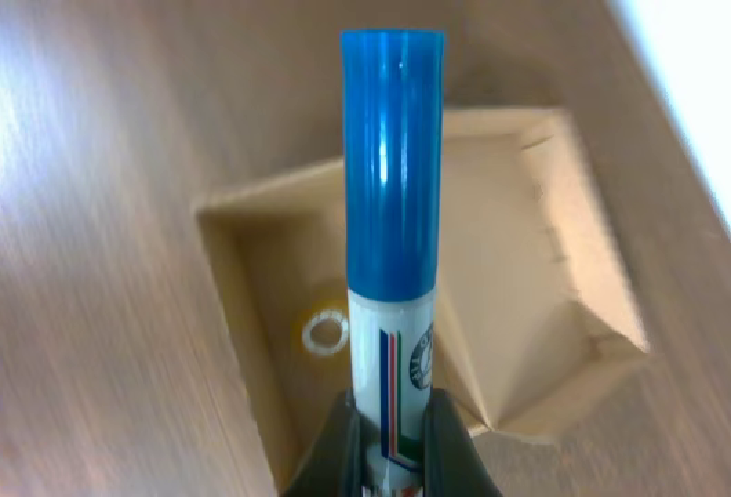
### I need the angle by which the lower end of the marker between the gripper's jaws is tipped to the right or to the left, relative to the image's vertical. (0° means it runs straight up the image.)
0 degrees

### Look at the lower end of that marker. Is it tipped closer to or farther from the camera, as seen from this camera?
farther from the camera

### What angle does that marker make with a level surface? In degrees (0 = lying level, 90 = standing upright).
26 degrees

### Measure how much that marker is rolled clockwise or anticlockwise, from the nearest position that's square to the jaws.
0 degrees

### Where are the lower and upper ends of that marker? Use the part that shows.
<393, 495> and <394, 31>

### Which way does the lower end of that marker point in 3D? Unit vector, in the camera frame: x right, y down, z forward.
[0.02, 0.94, 0.33]

